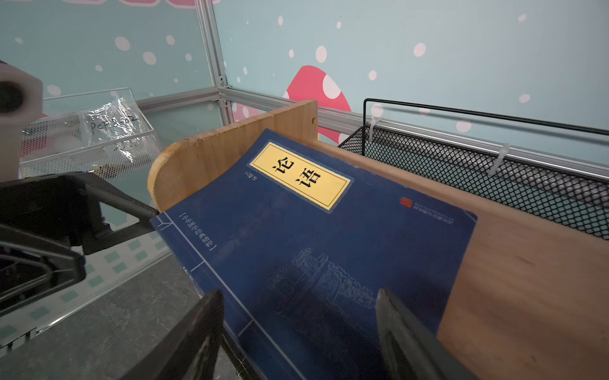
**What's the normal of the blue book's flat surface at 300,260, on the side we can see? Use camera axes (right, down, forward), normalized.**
x=-0.11, y=-0.71, z=-0.70

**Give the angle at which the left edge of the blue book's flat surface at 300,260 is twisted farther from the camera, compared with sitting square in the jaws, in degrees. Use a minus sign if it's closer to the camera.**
8

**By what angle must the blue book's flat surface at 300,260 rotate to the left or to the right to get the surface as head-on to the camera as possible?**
turn it right by 8°

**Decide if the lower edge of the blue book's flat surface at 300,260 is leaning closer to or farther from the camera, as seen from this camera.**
closer

